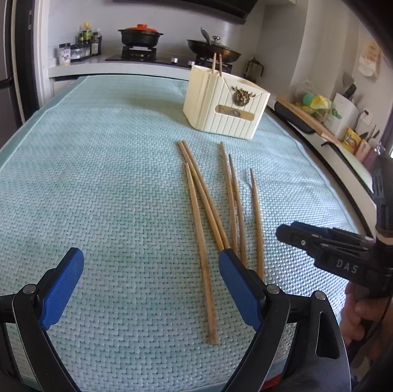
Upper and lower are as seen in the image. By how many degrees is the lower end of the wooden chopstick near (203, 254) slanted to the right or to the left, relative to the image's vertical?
9 degrees to the right
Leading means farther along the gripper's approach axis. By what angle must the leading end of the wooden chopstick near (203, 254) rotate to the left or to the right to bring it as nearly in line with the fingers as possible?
turn it 1 degree to the left
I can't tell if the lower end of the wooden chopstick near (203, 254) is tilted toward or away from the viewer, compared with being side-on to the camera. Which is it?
toward the viewer
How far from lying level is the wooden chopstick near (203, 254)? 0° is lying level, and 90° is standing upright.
1 degree
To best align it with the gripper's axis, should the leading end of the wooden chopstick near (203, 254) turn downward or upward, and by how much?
turn it 32 degrees downward
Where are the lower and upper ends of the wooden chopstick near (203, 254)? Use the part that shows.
(213, 345) and (185, 162)
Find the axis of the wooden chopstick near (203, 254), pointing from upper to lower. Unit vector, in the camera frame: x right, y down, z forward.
[0.16, 0.73, -0.67]
